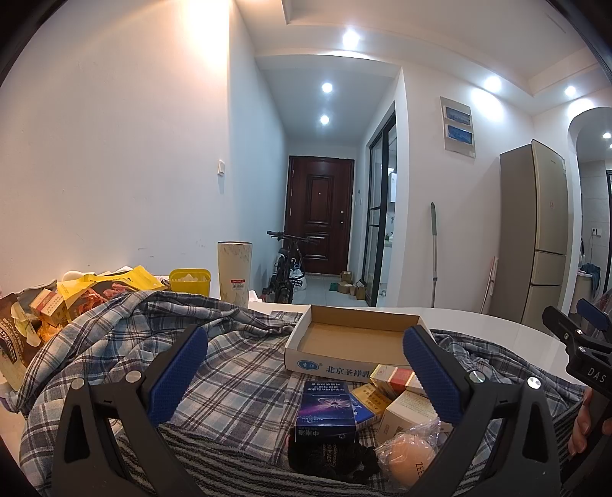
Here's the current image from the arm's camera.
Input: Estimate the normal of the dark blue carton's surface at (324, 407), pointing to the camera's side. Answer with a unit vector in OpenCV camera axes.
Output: x=0.01, y=-0.99, z=0.10
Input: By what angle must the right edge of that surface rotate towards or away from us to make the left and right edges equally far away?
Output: turn it 3° towards us
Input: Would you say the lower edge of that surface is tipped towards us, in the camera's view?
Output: yes
